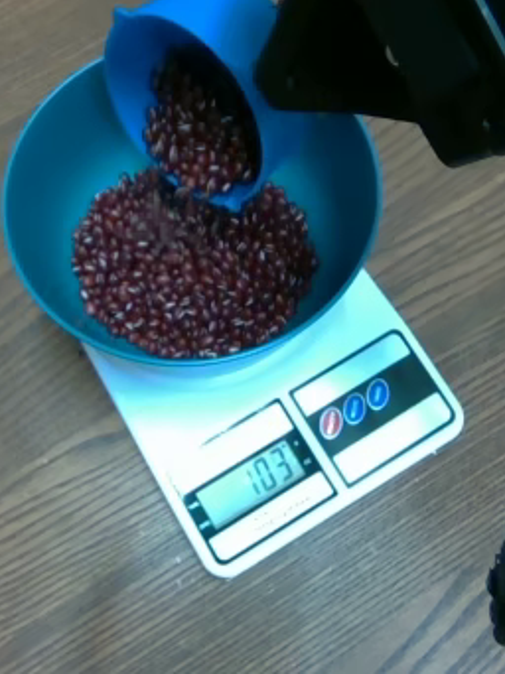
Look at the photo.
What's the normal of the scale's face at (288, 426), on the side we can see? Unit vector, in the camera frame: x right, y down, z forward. [0.04, -0.26, -0.97]
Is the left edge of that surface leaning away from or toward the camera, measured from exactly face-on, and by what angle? 6 degrees toward the camera
